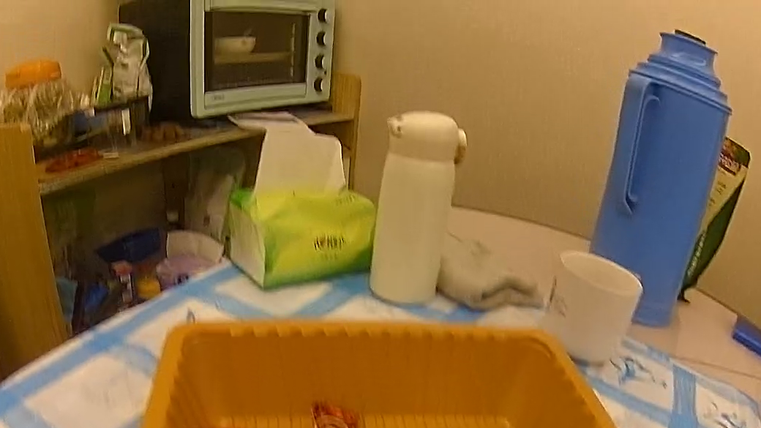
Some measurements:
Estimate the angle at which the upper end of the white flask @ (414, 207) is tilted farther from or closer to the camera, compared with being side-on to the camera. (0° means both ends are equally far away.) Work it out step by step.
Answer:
Ends: upper (426, 111); lower (400, 303)
Axis, lower to upper (right, down, forward): [0.11, -0.94, -0.31]
Result: 18° closer to the camera
